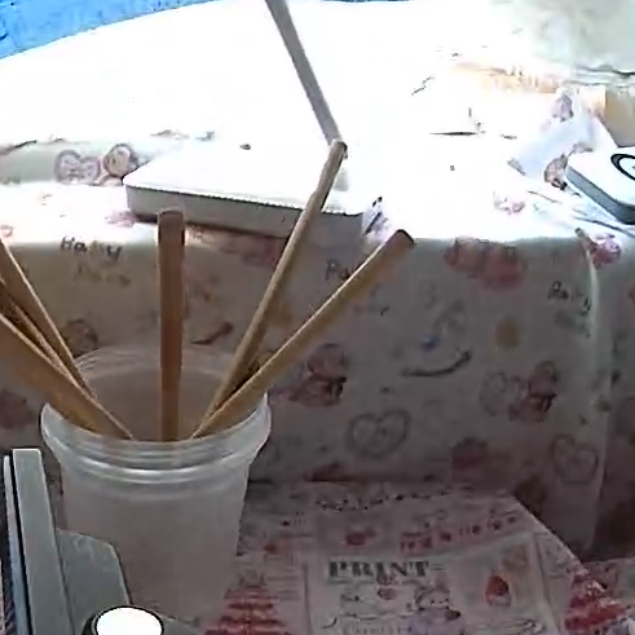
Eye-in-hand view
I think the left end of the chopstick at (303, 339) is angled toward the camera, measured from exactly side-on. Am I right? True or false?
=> false
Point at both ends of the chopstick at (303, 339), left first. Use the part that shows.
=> (195, 441) and (406, 233)
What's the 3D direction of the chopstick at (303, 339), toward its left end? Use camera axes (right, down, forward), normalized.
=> (-0.58, 0.57, 0.58)
